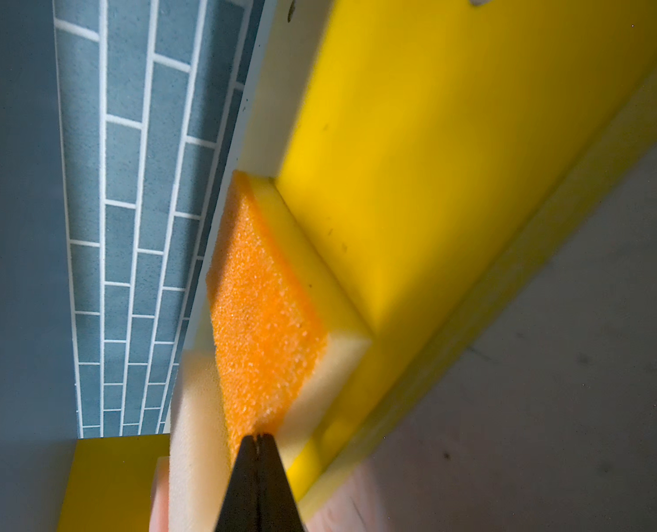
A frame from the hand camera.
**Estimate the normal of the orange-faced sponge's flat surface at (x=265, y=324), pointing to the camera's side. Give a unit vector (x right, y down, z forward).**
[-0.78, -0.13, -0.61]

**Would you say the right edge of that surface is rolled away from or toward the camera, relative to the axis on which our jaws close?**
Toward

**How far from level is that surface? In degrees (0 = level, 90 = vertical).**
3°

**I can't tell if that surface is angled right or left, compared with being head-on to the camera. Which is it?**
Left

